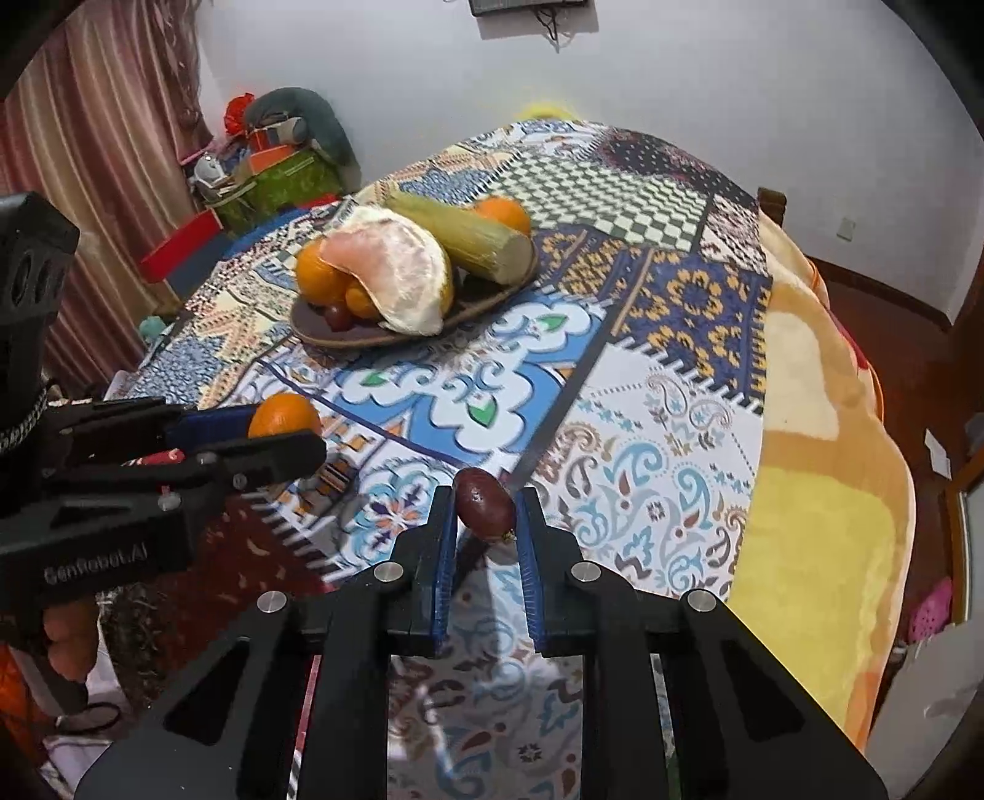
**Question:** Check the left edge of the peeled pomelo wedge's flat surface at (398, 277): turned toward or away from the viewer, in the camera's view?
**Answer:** away from the viewer

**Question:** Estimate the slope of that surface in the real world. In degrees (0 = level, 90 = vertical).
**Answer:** 31°

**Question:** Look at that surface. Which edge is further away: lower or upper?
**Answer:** the upper edge

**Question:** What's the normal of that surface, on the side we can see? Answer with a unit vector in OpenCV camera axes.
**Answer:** (-0.25, -0.19, -0.95)

